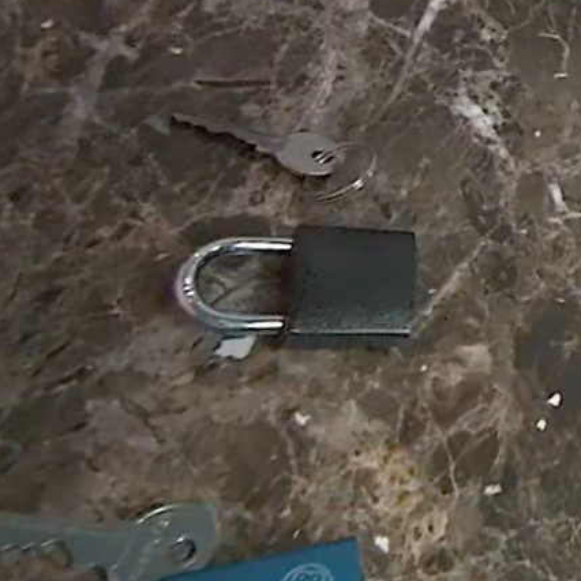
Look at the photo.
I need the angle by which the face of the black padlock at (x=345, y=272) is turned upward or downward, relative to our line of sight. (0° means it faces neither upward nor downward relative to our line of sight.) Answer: 29° upward
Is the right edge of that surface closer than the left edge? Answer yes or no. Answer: No
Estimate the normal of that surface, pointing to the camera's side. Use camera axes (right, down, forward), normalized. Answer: [0.16, -0.47, -0.87]
